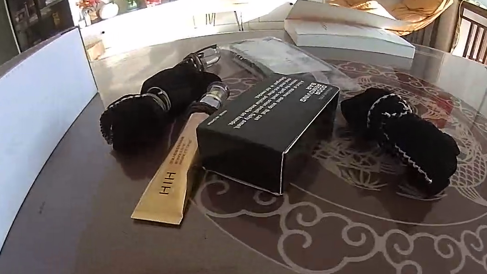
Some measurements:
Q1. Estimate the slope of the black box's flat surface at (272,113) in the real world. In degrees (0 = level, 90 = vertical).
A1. 1 degree

